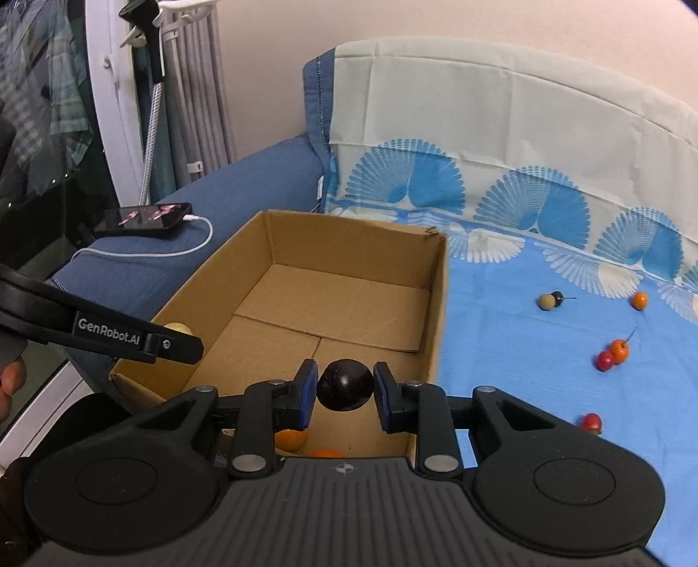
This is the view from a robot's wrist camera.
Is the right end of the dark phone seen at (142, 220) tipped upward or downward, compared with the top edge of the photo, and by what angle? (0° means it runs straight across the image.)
Upward by 6°.
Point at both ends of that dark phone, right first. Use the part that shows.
(192, 216) and (93, 226)
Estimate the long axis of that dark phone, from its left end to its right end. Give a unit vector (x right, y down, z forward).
[1.00, 0.00, 0.06]
